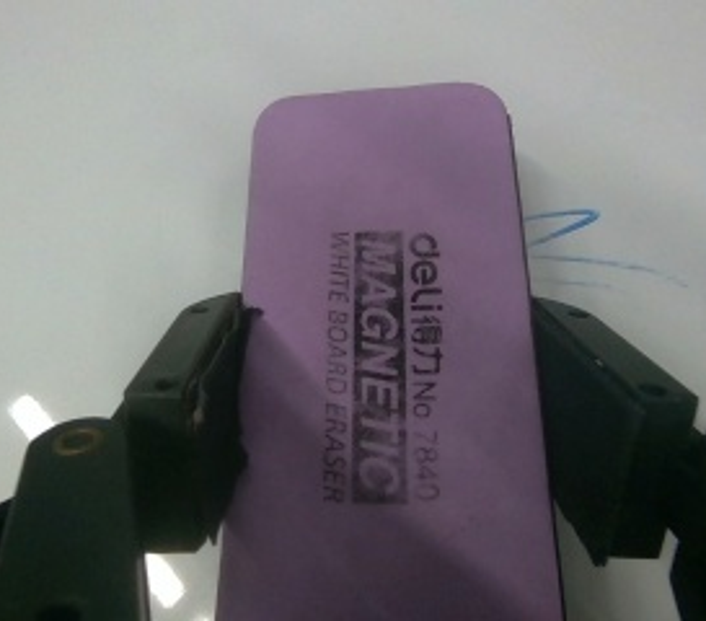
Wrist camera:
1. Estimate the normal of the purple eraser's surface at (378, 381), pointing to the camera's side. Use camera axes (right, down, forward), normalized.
x=-0.09, y=-0.31, z=-0.95
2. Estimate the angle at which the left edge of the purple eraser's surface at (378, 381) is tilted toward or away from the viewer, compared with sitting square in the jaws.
8 deg away
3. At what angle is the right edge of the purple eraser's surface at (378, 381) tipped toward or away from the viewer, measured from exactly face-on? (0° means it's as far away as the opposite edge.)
3 deg toward
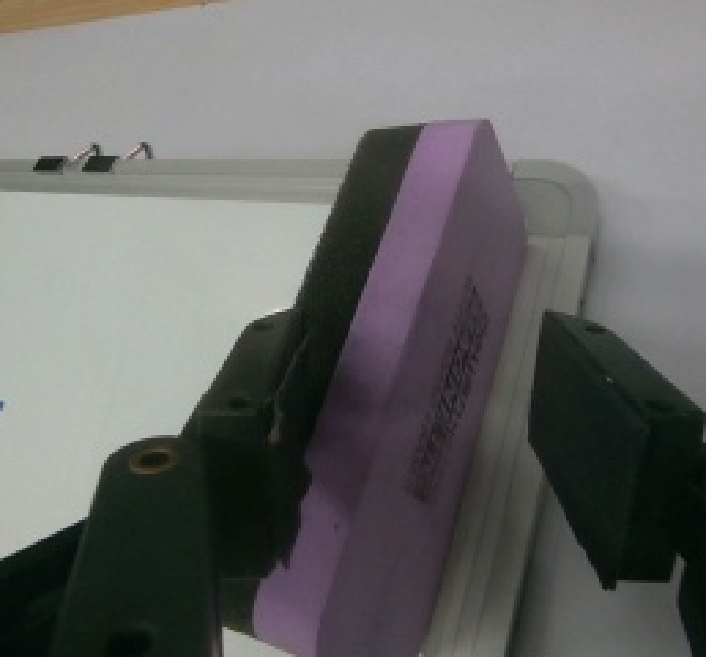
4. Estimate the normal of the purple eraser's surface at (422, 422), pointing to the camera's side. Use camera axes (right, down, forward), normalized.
x=0.84, y=0.09, z=-0.54
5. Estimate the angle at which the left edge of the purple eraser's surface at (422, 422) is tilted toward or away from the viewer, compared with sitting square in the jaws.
57 deg toward
